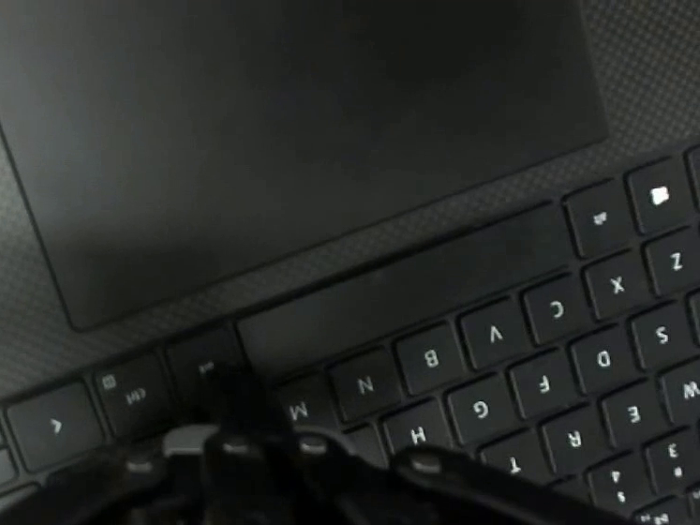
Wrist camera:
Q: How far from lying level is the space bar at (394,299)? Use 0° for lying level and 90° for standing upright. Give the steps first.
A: Ends: left (247,356); right (568,231)
Axis, right to left (right, down, forward): [-0.83, 0.32, -0.45]
Up: [0.47, 0.00, -0.88]
Result: 0 degrees
